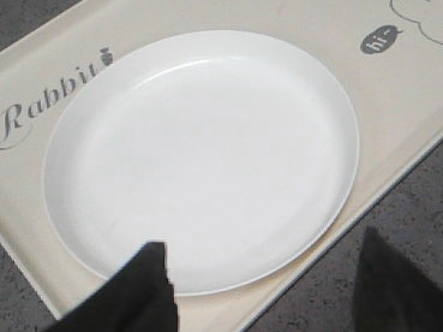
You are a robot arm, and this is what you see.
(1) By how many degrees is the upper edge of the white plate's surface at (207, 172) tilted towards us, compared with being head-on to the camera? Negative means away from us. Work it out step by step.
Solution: Normal (right, down, forward): [-0.18, -0.53, -0.83]
Result: -32
